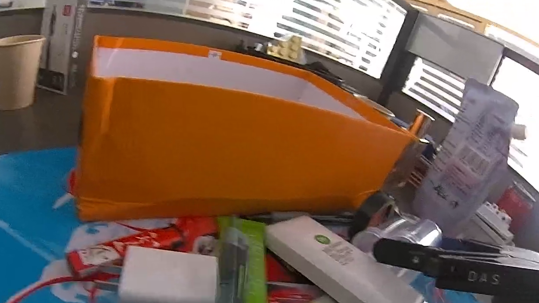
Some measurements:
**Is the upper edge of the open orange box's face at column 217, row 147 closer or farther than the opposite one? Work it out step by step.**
Normal (right, down, forward): (0.43, 0.47, -0.77)
Result: Closer

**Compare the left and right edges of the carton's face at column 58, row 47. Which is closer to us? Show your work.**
Normal (right, down, forward): (-0.24, 0.33, -0.91)
Result: Right

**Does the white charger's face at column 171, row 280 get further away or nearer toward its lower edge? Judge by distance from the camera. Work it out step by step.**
Normal (right, down, forward): (0.30, -0.87, -0.40)
Result: Nearer

